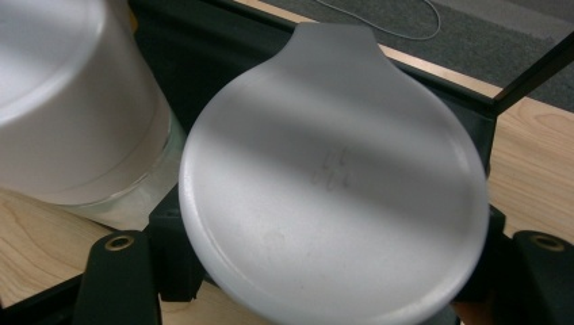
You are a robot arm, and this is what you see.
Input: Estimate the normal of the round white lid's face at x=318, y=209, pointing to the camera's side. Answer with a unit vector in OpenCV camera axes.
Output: (0.01, -0.38, -0.92)
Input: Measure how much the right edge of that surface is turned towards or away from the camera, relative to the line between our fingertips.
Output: 0 degrees
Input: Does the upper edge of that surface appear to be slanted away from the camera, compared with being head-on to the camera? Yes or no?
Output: yes
